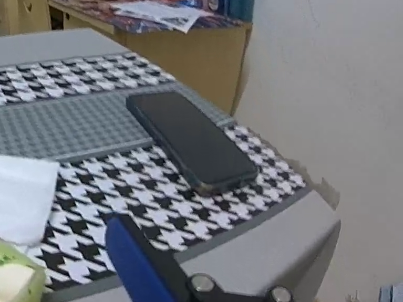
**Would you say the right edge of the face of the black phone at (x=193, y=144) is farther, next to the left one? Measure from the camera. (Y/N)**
Y

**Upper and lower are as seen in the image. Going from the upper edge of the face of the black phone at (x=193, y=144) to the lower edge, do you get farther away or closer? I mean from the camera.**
Closer.

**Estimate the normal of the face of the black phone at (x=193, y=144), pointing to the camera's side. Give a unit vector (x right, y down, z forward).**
x=0.27, y=-0.81, z=-0.53

